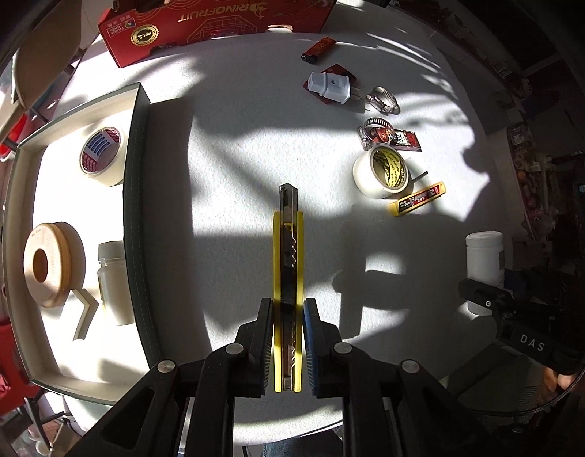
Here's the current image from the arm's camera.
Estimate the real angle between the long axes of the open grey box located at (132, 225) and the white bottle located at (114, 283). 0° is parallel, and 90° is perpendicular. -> 4 deg.
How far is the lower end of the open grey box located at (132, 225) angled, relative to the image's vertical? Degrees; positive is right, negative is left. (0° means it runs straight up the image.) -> 2
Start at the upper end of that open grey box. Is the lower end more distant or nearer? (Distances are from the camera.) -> Nearer.
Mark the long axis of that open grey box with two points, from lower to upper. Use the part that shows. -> (158, 365) and (147, 83)
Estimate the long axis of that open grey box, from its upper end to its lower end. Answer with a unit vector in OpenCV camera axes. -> x=0.13, y=0.99, z=-0.09
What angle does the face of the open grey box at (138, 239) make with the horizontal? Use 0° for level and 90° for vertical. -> 88 deg.
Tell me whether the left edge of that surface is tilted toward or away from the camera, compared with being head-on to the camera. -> Toward the camera.
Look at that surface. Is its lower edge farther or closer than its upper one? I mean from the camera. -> Closer.
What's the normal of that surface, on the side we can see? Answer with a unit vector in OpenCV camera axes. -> x=0.96, y=-0.10, z=0.28
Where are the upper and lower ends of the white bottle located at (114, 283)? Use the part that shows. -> (110, 241) and (122, 325)
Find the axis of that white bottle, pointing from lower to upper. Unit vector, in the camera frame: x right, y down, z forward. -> x=-0.17, y=-0.98, z=0.14
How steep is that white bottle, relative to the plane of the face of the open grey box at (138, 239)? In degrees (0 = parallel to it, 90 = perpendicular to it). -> 1 deg.
